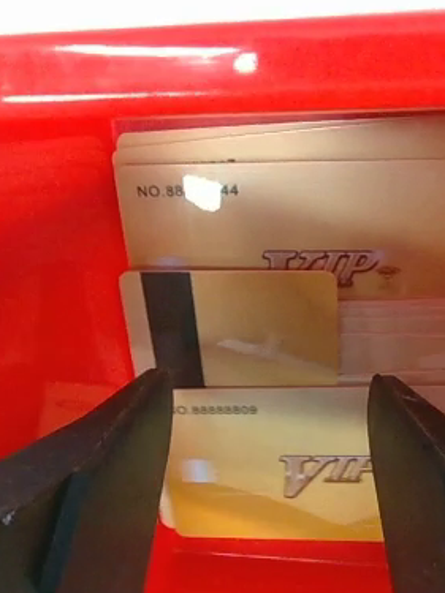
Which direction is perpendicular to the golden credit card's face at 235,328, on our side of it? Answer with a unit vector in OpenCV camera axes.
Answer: (-0.17, 0.42, -0.89)
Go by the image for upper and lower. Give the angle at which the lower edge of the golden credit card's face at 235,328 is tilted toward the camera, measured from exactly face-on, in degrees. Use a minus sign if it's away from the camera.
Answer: -28
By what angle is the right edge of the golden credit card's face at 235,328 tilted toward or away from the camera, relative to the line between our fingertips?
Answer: 5 degrees toward.
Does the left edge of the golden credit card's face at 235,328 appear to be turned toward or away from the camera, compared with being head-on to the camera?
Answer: Away.
